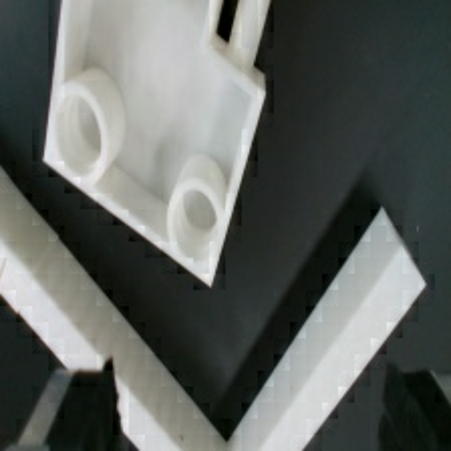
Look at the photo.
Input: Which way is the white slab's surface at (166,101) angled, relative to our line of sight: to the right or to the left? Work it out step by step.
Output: Normal (right, down, forward): (-0.09, 0.41, -0.91)
Result: Left.
